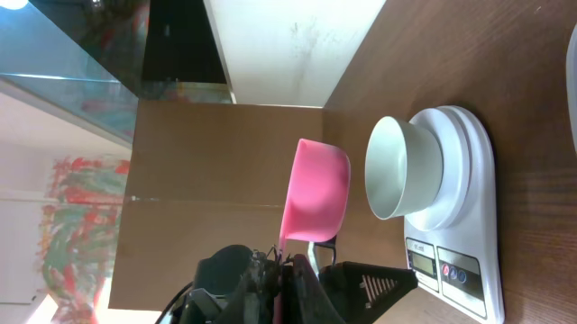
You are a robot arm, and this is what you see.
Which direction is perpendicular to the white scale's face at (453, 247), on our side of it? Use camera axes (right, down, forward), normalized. [-0.99, 0.08, -0.10]
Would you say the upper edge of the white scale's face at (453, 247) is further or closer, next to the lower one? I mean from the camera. closer
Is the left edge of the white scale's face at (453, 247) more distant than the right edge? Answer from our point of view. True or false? true
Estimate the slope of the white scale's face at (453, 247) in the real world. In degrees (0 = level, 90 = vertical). 8 deg
